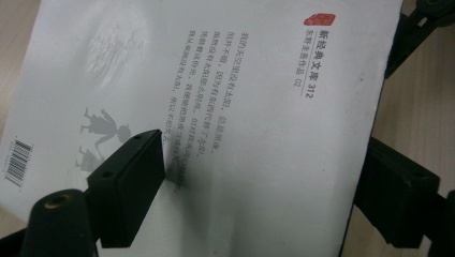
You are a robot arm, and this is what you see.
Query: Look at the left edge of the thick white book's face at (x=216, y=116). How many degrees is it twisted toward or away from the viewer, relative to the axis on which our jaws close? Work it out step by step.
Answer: Normal (right, down, forward): x=-0.39, y=-0.15, z=-0.91
Line between the fingertips: x=1.00, y=0.00, z=0.00
Result: Away from the viewer by 23°.
